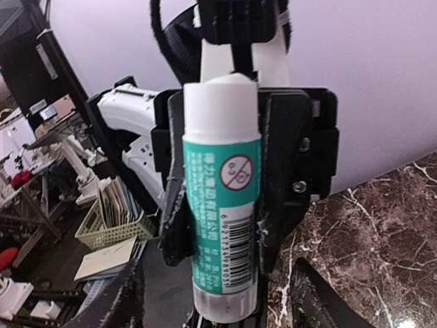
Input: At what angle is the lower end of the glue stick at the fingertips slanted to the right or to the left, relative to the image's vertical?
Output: 1° right
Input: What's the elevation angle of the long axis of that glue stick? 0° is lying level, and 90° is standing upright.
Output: 62°
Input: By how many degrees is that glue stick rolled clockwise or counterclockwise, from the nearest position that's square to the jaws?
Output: 1° CCW
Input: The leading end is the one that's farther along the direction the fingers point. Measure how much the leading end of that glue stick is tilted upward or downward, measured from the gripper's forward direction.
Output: 71° up
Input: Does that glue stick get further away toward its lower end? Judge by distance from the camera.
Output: yep
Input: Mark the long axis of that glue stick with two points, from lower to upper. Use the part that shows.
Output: x=224, y=323 and x=220, y=74
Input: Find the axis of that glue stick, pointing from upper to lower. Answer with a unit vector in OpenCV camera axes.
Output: (0.02, 0.97, 0.24)
